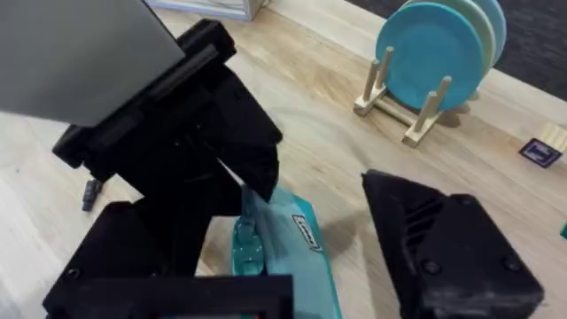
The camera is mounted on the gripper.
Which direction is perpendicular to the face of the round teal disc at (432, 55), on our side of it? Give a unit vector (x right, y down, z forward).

x=-0.72, y=0.53, z=-0.45

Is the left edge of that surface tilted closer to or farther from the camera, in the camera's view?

Farther

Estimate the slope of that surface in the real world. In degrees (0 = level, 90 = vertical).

81°

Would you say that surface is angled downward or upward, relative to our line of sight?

Down

